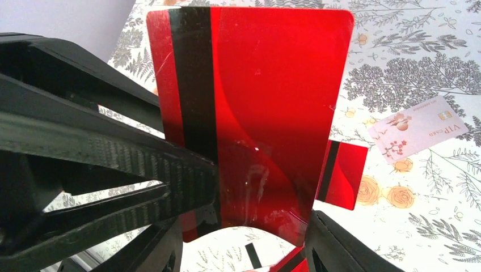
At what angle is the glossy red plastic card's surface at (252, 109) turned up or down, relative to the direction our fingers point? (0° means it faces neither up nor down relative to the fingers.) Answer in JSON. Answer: {"direction": "down", "degrees": 2}
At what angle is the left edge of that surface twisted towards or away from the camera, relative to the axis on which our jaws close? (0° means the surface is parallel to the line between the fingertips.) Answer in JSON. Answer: {"direction": "away", "degrees": 3}
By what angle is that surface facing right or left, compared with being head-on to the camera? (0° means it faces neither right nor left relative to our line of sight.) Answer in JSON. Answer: {"direction": "left", "degrees": 2}
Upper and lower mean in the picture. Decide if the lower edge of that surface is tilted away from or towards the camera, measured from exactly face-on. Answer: Away.
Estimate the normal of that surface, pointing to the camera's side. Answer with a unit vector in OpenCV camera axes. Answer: [-0.08, 0.46, -0.89]
